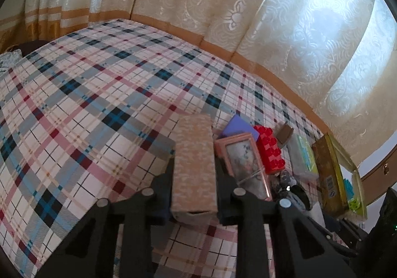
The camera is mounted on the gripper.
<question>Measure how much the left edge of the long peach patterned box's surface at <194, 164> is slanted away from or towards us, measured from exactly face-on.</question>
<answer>away by 4 deg</answer>
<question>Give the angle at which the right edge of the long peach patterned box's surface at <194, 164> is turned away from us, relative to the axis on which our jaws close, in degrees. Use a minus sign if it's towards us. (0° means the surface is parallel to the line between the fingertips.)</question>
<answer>-5</answer>
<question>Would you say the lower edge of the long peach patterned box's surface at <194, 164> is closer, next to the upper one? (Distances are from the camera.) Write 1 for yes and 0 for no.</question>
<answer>1</answer>
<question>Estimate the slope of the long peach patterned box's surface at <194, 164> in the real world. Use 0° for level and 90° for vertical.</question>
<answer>26 deg</answer>
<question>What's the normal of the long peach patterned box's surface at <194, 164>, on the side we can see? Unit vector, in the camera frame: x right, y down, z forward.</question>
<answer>(-0.05, -0.64, -0.77)</answer>
